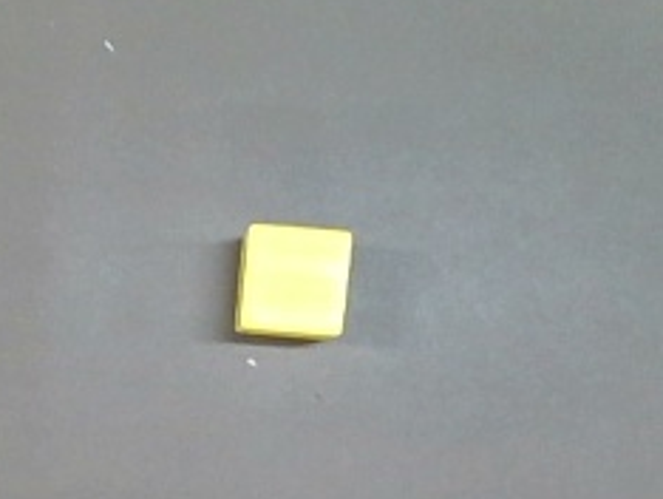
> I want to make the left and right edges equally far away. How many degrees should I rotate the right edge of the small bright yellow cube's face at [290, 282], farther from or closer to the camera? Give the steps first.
Normal (right, down, forward): [0.11, -0.12, -0.99]
Result: Turn it 4 degrees closer to the camera.
